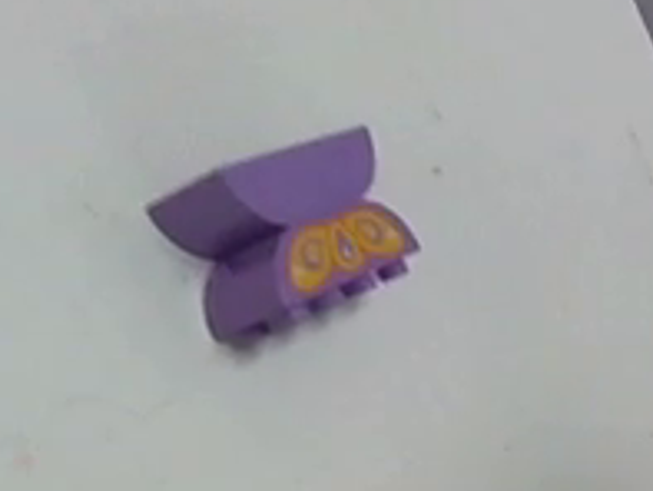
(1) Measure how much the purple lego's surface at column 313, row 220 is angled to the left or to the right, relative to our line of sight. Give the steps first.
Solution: Normal (right, down, forward): (0.66, -0.32, -0.68)
Result: Right by 44 degrees
